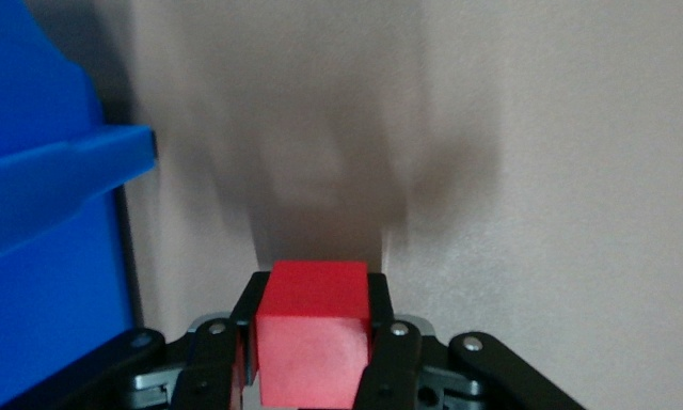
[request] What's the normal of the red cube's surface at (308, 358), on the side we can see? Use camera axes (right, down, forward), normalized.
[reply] x=-0.05, y=0.31, z=-0.95
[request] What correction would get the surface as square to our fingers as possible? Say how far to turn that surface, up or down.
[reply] Turn it up by 7°.
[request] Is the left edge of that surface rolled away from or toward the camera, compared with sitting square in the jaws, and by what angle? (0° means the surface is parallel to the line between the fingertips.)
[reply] Away by 2°.
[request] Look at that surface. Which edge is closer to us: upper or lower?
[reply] Upper.
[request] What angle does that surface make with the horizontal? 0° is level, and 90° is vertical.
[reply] 8°.
